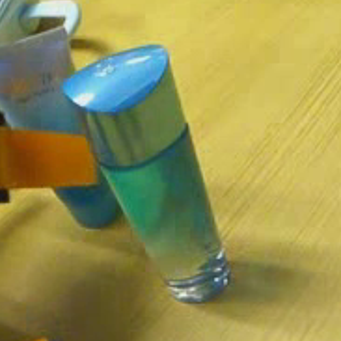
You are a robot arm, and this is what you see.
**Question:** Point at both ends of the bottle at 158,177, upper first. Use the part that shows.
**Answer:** 114,54 and 206,300

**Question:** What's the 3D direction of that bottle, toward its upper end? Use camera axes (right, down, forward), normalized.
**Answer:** [-0.24, -0.78, -0.58]

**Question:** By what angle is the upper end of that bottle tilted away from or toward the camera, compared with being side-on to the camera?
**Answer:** 38° toward

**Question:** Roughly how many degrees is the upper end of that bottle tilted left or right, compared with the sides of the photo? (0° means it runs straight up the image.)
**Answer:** 21° left

